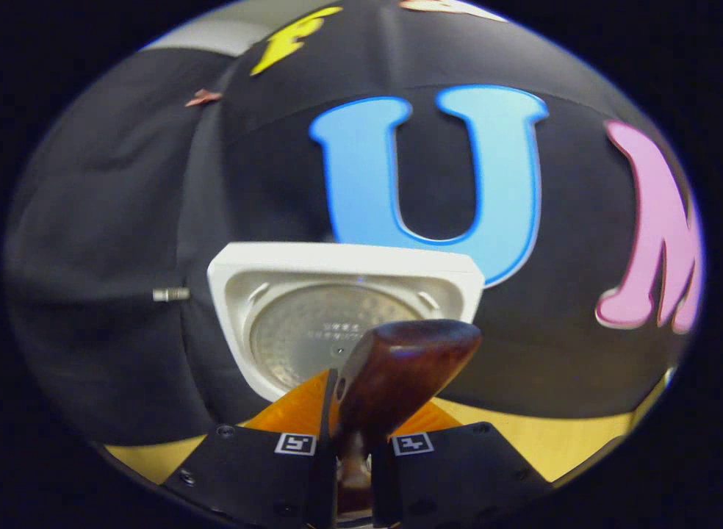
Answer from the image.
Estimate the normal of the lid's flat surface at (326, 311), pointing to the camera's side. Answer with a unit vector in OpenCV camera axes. [0.01, 0.34, -0.94]
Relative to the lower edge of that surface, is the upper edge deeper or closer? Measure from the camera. Closer.
